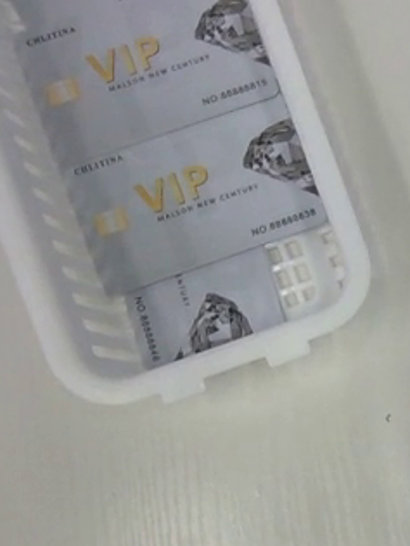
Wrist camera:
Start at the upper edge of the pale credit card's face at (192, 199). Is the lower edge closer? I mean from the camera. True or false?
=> true
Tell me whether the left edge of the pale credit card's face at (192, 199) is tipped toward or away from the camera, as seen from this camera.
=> away from the camera
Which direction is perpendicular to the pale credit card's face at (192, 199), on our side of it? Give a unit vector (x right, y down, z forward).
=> [-0.34, -0.24, -0.91]
